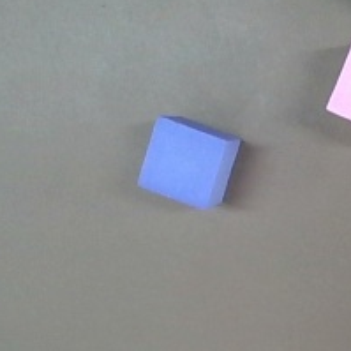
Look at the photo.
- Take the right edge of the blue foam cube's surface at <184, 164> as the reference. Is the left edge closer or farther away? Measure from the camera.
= farther away
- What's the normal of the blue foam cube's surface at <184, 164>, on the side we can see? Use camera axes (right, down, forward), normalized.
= x=-0.29, y=0.07, z=-0.95
